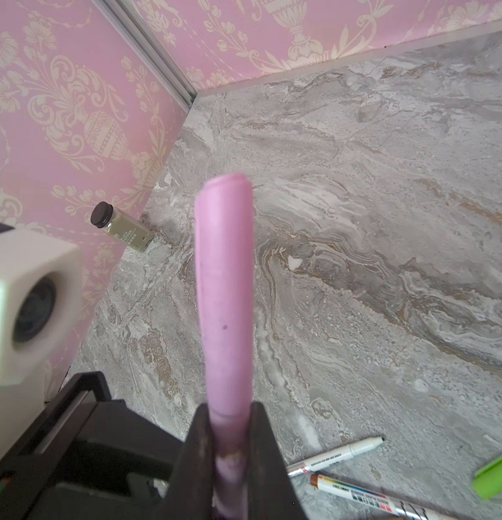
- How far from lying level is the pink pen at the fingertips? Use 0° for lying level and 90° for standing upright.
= 37°
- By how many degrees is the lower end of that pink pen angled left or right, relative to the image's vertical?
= 1° right
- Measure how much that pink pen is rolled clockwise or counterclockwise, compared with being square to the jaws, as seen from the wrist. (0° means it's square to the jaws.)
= 1° counterclockwise
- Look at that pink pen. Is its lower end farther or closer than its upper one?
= Farther
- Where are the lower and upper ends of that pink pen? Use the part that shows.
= 230,518 and 222,174
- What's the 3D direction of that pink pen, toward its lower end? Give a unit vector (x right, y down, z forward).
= (0.00, 0.95, 0.31)
